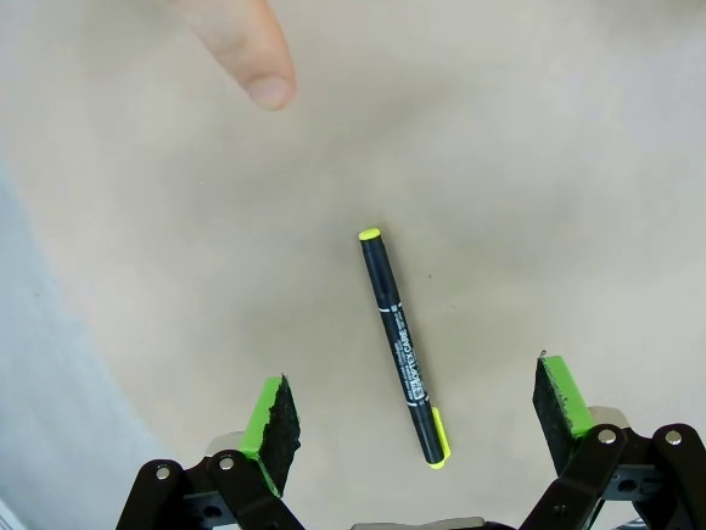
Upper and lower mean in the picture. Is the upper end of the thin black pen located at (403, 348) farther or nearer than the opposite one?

Nearer.

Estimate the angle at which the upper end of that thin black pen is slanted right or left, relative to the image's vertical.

17° left.

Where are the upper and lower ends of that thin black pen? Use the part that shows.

(366, 229) and (441, 467)

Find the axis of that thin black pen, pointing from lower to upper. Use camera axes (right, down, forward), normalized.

[-0.30, -0.91, -0.29]

